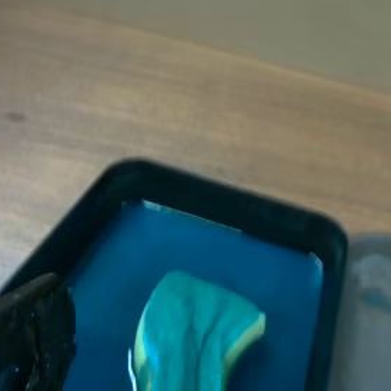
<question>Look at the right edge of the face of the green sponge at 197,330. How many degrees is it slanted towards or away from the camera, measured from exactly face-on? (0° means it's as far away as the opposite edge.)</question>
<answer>5° away from the camera.</answer>
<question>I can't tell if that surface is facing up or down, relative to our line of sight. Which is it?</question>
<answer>Up.</answer>
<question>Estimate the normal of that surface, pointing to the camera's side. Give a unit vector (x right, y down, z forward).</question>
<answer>(0.09, -0.69, -0.71)</answer>
